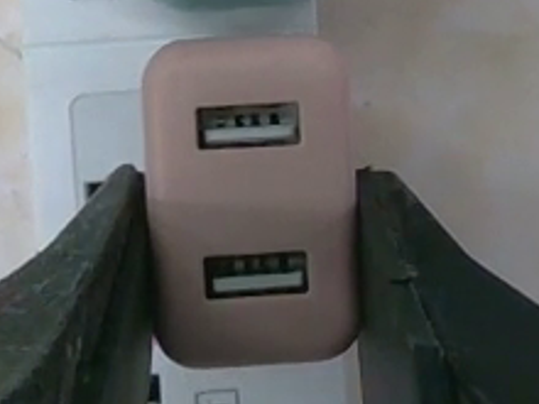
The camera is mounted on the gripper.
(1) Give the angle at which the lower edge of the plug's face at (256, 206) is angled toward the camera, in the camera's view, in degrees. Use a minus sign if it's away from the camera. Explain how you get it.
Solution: Normal (right, down, forward): (0.00, 0.05, -1.00)
Result: -3
